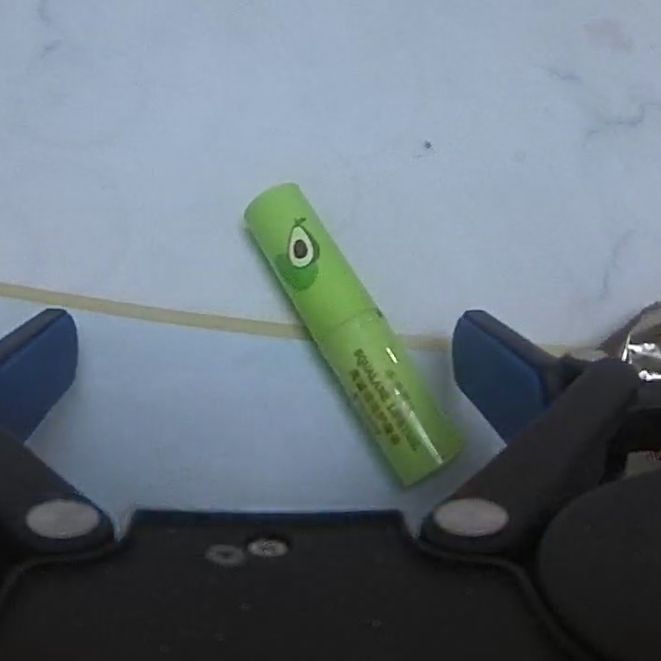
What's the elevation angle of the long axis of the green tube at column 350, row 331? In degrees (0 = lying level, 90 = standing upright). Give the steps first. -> Ends: upper column 265, row 191; lower column 436, row 470
Axis, lower to upper (right, down, forward): x=-0.50, y=-0.84, z=0.22
Up: x=0.15, y=-0.34, z=-0.93
Result: 0 deg
